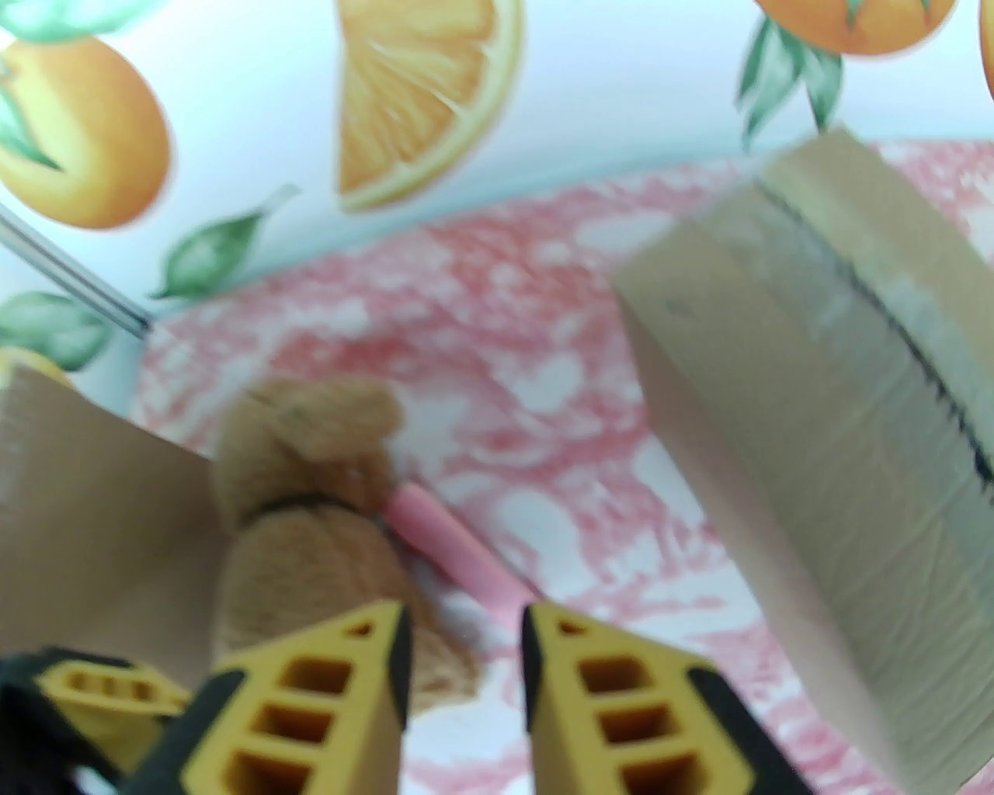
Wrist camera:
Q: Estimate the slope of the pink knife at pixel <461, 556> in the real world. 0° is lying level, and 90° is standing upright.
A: 4 deg
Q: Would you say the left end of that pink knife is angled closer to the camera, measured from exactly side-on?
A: nope
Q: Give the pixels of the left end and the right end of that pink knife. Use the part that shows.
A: <392, 491> and <531, 618>
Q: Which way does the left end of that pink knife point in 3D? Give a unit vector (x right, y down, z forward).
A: (-0.73, -0.54, 0.42)
